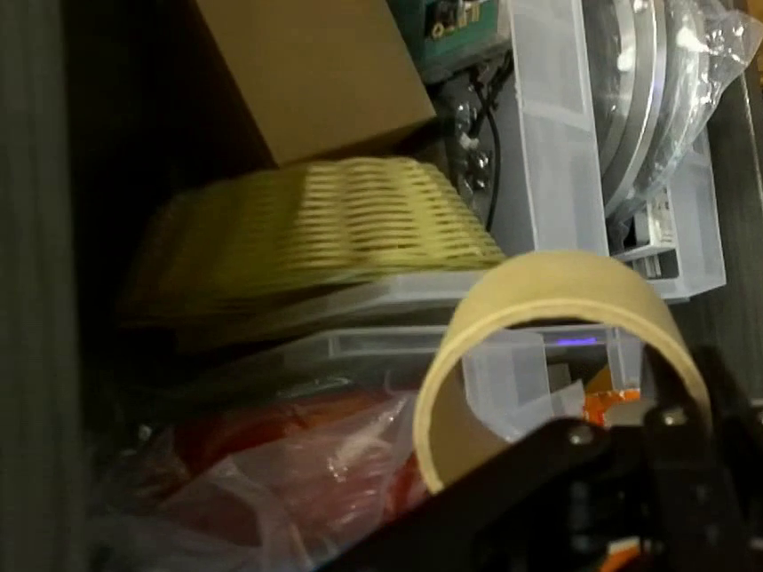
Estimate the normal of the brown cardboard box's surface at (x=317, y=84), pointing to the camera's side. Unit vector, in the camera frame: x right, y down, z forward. (0.45, -0.12, -0.88)
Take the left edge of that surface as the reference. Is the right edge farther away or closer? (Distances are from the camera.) Farther away.
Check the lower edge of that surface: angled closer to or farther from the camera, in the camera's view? Closer to the camera.
